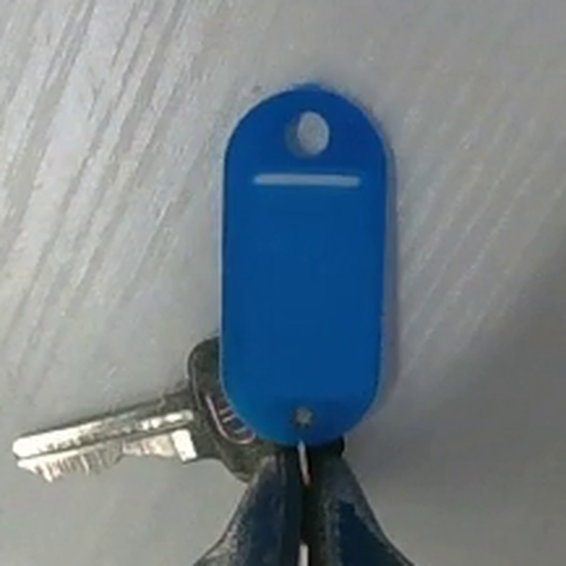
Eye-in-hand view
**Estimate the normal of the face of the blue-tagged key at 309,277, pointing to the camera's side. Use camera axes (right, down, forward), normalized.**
x=-0.07, y=0.13, z=-0.99

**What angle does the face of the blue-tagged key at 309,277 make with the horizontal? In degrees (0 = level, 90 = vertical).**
9°.

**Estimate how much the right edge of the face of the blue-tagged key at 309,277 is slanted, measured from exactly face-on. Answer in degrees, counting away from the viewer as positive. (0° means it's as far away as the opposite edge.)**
-3

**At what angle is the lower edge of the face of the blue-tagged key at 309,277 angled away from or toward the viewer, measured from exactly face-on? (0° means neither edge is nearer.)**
7° away from the viewer.

